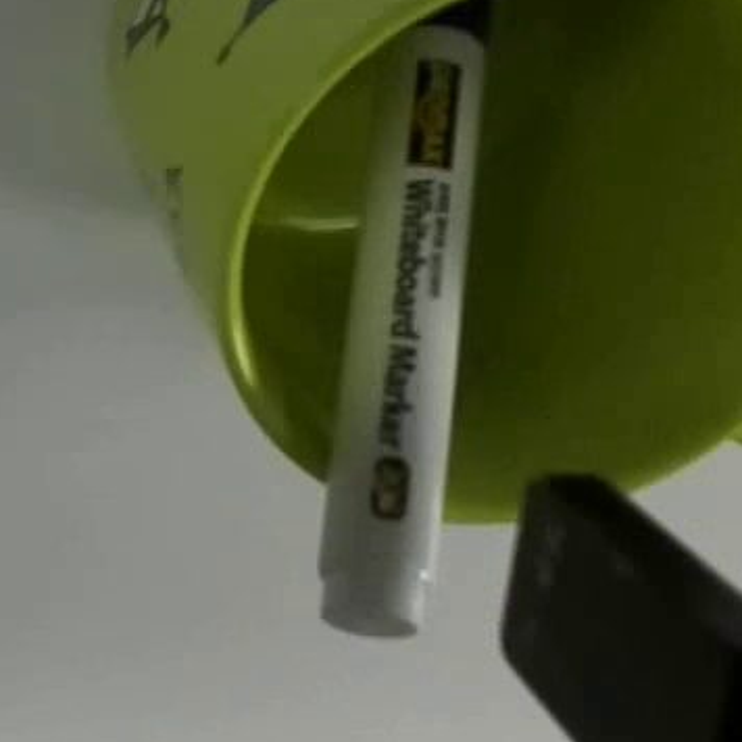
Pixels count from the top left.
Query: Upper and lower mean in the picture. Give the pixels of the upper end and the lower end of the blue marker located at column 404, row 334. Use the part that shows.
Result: column 442, row 26 and column 366, row 636
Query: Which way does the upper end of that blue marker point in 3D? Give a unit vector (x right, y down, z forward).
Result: (0.11, -0.89, 0.44)
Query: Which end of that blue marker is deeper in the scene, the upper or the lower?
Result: upper
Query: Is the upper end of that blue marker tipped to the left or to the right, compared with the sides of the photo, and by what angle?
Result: right by 7°
